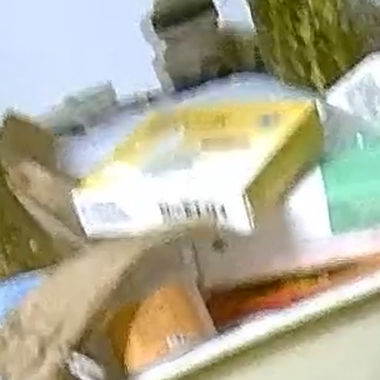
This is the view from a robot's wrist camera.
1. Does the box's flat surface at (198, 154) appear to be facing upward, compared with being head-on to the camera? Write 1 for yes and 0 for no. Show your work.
Normal (right, down, forward): x=-0.30, y=-0.83, z=-0.47
Result: 1
